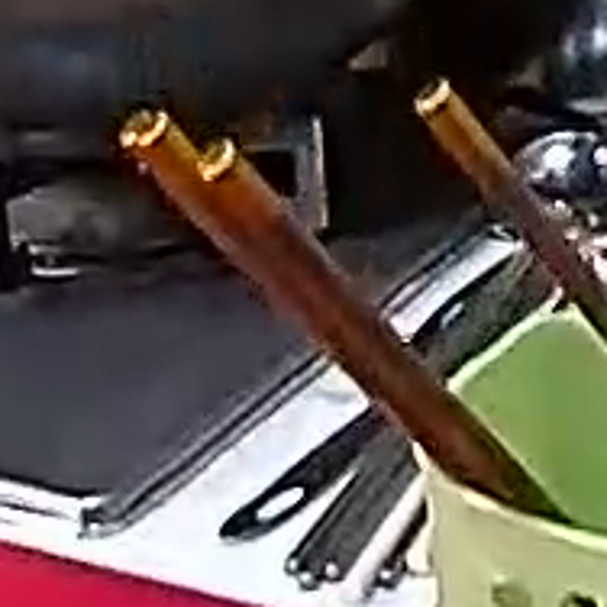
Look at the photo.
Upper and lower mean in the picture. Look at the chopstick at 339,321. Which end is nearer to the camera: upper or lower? The upper end
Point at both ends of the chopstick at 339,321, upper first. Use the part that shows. 137,110 and 547,528
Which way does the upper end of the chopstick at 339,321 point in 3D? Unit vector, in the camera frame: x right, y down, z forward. [-0.56, -0.56, -0.61]
